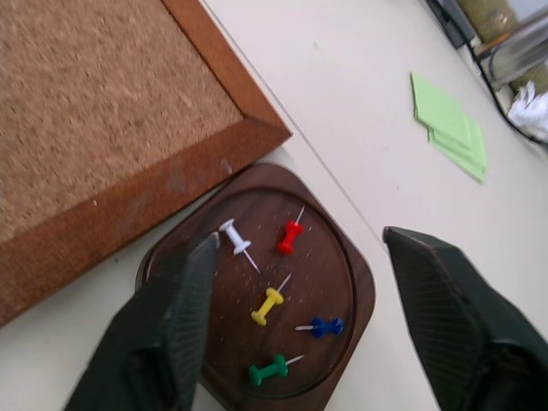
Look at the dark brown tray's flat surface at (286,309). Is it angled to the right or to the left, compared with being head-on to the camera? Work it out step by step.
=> Normal (right, down, forward): x=0.54, y=-0.32, z=-0.78
Result: To the right
